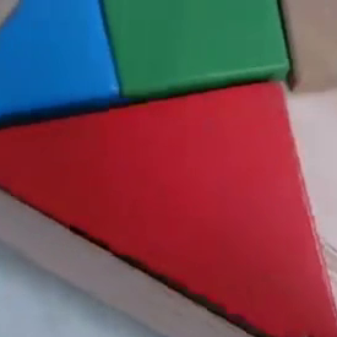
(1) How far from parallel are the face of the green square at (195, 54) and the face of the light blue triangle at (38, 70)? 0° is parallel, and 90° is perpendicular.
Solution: 1 degree
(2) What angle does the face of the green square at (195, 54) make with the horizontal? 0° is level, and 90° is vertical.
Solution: 1 degree
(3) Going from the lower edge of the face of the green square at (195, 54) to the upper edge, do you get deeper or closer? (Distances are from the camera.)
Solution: Deeper
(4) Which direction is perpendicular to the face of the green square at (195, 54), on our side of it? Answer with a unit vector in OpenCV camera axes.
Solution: x=-0.09, y=-0.26, z=-0.96
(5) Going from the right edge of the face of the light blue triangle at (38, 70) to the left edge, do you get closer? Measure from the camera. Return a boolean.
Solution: False
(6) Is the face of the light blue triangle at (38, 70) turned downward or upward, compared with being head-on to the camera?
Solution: Up
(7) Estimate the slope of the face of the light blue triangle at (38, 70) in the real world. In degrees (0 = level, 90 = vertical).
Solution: 2 degrees
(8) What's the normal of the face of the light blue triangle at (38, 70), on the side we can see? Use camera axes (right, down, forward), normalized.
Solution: x=-0.07, y=-0.25, z=-0.96
